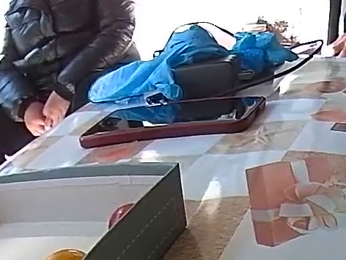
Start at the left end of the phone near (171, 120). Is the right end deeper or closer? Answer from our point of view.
Closer
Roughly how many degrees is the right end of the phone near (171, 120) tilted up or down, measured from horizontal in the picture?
Up by 7°
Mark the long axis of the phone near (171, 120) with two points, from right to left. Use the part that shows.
(265, 113) and (79, 135)
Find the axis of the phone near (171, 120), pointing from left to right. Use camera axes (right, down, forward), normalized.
[0.94, -0.04, -0.34]
